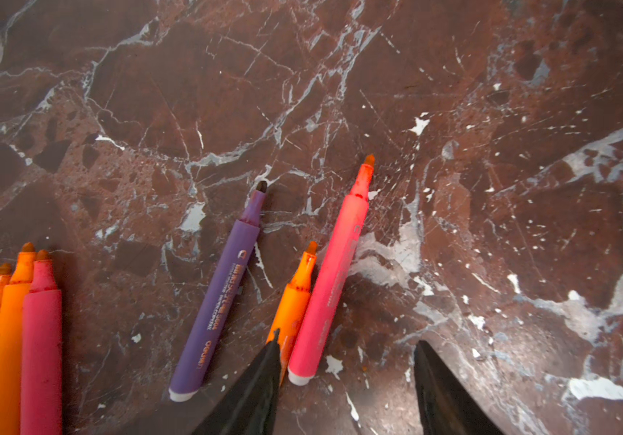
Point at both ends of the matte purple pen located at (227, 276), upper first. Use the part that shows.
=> (264, 181) and (178, 401)
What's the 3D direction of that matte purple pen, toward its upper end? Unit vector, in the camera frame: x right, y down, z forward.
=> (0.35, -0.93, 0.07)
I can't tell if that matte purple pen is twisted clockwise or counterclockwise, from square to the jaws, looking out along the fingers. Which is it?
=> Clockwise.
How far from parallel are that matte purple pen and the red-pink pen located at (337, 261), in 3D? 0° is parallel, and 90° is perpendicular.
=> 1 degree.
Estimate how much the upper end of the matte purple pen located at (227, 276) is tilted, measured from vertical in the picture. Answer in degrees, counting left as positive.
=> -21
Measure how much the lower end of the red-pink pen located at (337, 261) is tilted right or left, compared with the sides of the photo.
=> Left by 18 degrees.
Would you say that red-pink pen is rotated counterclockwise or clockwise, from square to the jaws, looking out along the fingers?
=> Clockwise.
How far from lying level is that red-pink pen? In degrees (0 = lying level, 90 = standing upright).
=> 1 degree.
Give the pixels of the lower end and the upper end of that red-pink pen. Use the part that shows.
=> (297, 385) and (372, 155)
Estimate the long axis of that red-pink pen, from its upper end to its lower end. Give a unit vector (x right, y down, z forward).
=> (-0.34, 0.94, -0.07)
